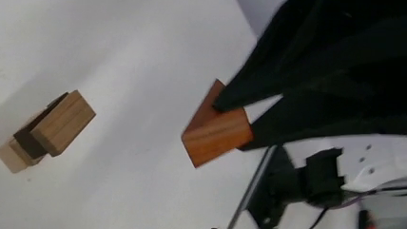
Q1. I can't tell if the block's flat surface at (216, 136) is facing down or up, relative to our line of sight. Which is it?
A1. Down.

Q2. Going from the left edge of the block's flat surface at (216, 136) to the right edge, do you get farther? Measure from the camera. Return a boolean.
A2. True

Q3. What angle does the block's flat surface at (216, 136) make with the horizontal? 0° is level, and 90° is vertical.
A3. 52°.

